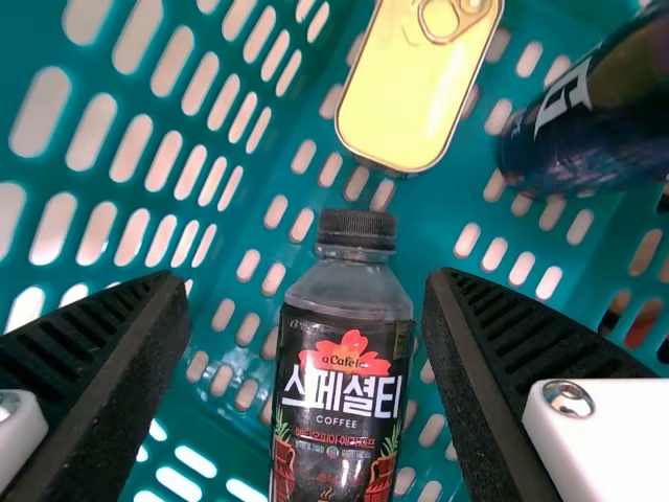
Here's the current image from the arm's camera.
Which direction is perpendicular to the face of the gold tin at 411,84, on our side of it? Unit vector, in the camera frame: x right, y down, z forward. x=-0.05, y=0.04, z=-1.00
